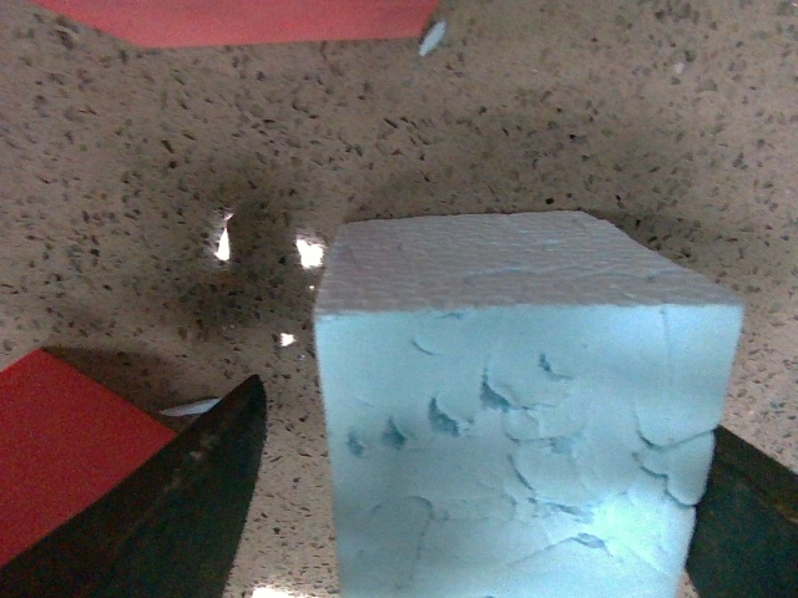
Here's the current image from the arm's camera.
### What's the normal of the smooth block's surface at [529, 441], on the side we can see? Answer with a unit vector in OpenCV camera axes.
[0.08, 0.29, -0.95]

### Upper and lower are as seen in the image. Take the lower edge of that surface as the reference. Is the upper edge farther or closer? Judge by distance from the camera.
closer

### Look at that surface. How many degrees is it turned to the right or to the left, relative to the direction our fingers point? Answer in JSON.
{"direction": "right", "degrees": 4}

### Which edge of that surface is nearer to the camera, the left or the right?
left

